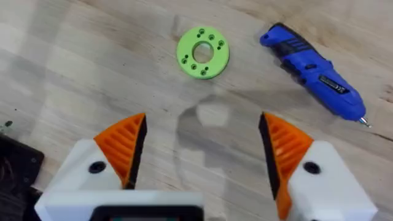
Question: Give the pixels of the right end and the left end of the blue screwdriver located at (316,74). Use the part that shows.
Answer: (369,127) and (269,27)

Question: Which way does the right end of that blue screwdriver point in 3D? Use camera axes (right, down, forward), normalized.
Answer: x=0.69, y=0.72, z=-0.05

